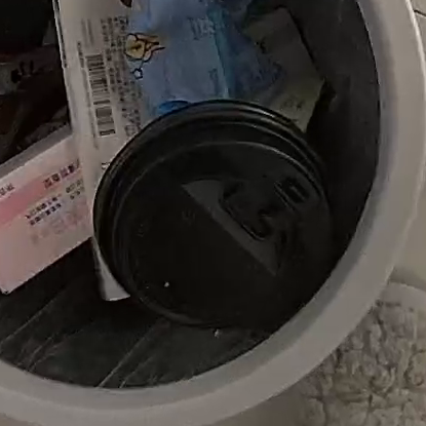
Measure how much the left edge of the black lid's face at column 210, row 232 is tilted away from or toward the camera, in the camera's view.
2° toward.
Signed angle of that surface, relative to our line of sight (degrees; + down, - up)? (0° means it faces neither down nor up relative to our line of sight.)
25
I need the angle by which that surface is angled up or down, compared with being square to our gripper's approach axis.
3° down.
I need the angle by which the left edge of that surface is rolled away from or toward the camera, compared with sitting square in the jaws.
0°.
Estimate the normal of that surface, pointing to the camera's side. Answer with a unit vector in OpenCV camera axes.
[0.04, 0.39, -0.92]
